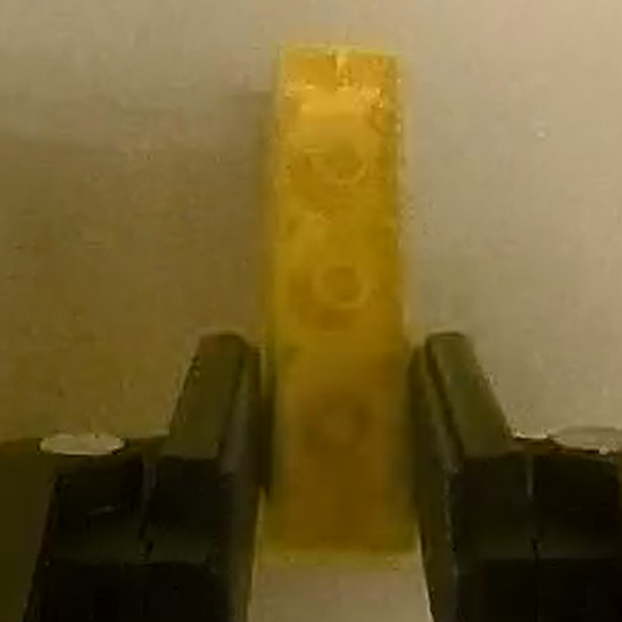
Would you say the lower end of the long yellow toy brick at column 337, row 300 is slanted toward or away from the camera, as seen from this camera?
Toward the camera

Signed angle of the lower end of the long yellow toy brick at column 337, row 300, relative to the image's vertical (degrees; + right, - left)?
2

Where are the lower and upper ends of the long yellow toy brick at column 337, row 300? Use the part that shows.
column 345, row 554 and column 328, row 45

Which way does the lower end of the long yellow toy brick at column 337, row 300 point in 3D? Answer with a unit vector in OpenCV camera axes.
[0.02, 0.88, -0.47]

